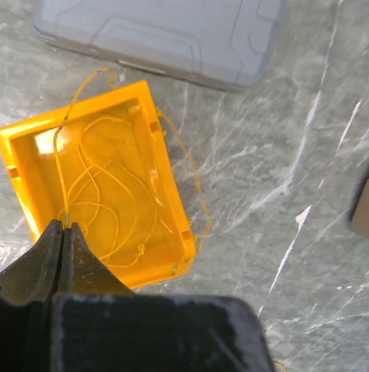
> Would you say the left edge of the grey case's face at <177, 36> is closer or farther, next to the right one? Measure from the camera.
closer
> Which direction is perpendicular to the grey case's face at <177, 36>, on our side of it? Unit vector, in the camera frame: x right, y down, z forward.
x=0.29, y=0.17, z=-0.94
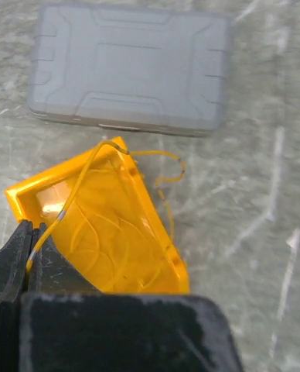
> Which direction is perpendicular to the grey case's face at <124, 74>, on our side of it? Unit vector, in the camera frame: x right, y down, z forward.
x=0.18, y=-0.02, z=-0.98
